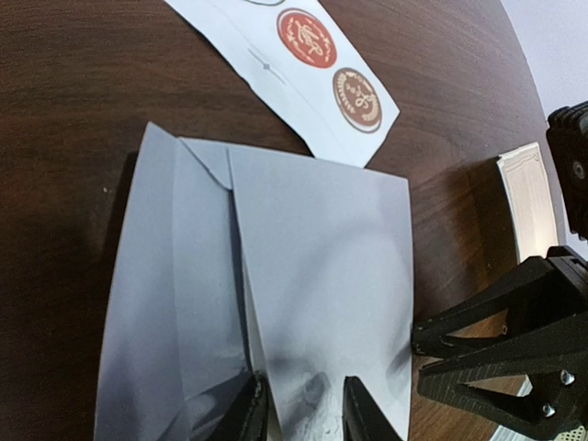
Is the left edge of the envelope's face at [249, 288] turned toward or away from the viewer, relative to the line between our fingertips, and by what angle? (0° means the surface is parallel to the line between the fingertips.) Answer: toward the viewer by 35 deg
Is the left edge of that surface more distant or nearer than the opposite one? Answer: nearer
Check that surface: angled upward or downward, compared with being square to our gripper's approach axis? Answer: upward
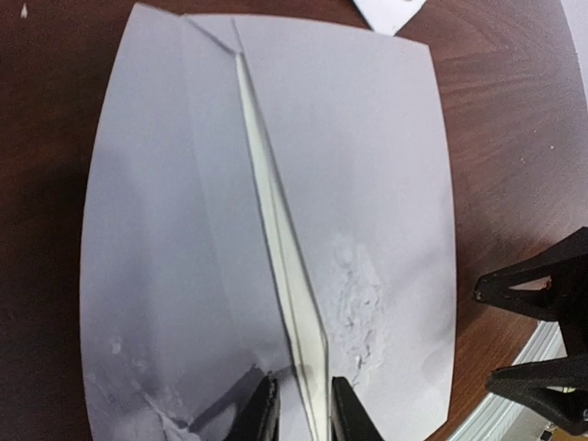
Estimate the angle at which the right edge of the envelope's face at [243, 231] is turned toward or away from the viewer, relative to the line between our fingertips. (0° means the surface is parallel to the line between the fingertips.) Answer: away from the viewer by 30 deg
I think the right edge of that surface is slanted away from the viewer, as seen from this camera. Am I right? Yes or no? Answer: yes
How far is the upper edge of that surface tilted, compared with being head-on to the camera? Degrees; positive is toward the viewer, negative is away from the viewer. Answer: 5
